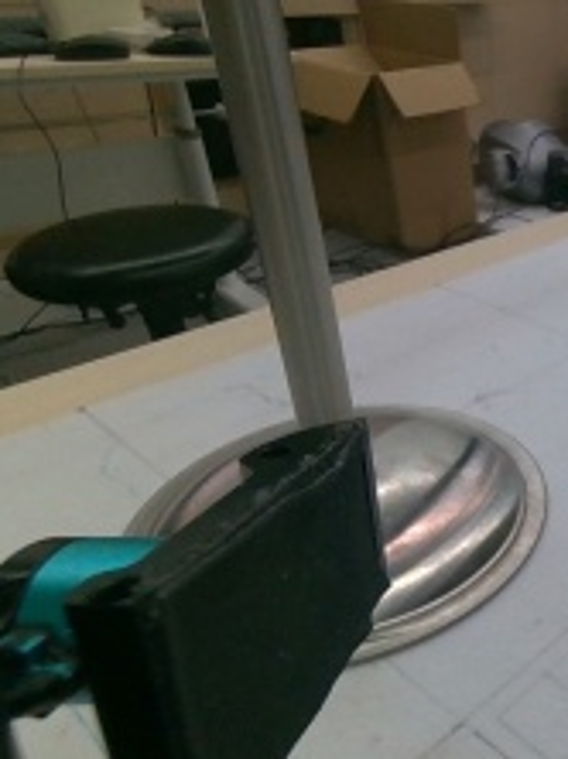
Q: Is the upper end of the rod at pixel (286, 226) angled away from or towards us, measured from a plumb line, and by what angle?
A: towards by 1°
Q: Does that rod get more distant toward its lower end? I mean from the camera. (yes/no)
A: yes
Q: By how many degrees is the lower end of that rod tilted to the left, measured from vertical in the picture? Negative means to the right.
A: -11
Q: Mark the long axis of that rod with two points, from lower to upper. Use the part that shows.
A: (326, 421) and (241, 0)
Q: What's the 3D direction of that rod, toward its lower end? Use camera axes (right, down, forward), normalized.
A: x=0.18, y=0.88, z=0.45
